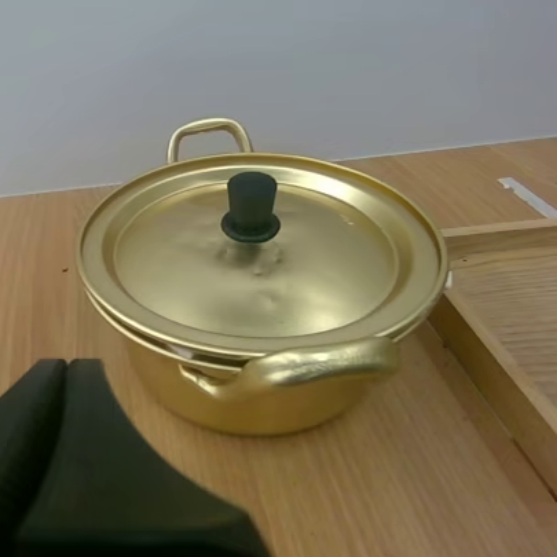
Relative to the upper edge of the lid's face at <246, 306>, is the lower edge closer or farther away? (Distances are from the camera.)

Closer.

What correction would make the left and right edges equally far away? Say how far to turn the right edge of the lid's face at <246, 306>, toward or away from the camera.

Turn it toward the camera by 3 deg.

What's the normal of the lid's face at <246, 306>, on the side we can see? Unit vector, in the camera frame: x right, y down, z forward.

x=0.06, y=-0.79, z=-0.61

